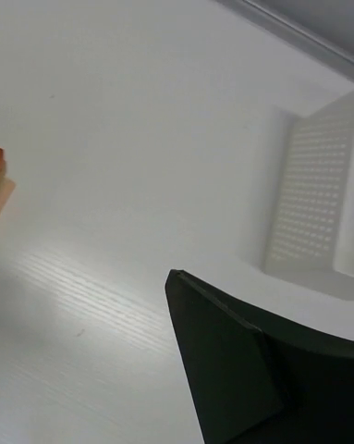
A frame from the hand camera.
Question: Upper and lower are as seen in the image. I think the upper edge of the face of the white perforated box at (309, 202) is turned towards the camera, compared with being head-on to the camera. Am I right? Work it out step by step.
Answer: Normal (right, down, forward): (-0.87, -0.32, -0.37)
Result: Nope

